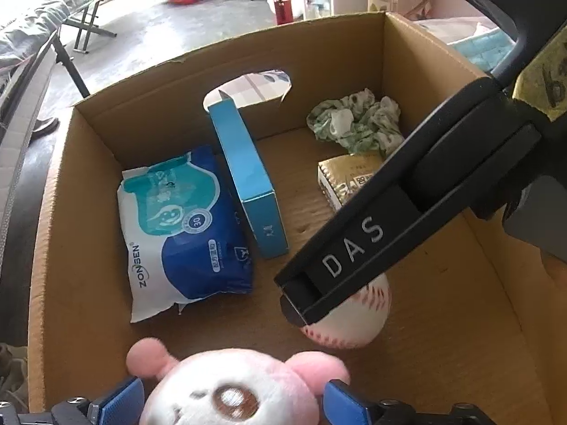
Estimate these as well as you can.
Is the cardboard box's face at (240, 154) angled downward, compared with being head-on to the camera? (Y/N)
N
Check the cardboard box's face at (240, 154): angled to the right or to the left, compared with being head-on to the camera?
Left.
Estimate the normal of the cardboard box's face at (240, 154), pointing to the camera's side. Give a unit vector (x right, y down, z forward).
(-0.09, -0.61, -0.79)
